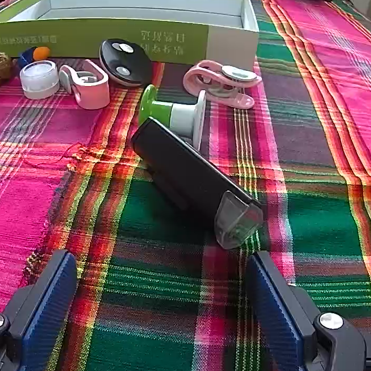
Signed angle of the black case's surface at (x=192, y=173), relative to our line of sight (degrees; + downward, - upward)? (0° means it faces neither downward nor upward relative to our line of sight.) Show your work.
Normal (right, down, forward): x=-0.45, y=-0.21, z=-0.87
Result: -15
